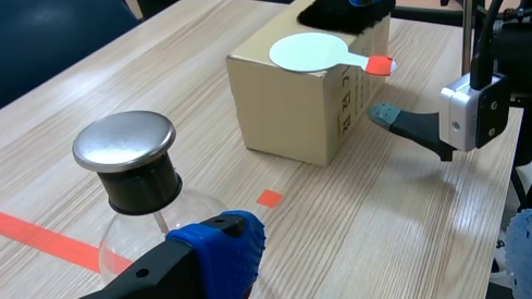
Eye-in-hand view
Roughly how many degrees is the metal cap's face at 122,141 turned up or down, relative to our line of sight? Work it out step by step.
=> Normal (right, down, forward): x=-0.10, y=-0.78, z=-0.62
Result: 55 degrees up
